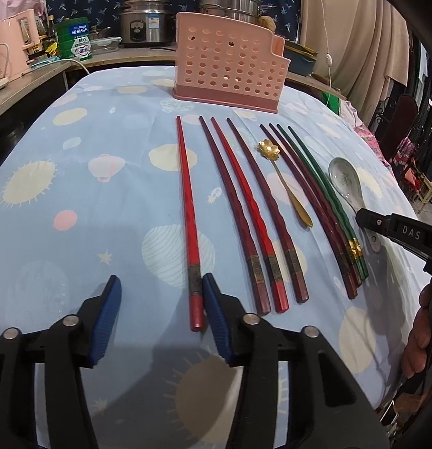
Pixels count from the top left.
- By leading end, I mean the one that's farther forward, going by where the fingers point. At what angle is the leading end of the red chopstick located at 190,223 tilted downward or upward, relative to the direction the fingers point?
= 39° upward
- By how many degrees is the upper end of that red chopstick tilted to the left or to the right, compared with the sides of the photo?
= 5° to the left
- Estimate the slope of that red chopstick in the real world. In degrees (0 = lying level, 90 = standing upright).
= 0°
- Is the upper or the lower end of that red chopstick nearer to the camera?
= The lower end
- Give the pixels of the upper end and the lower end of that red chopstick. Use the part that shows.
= 178,116 and 197,331
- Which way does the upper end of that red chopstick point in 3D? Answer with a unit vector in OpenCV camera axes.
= [-0.14, -0.81, 0.57]
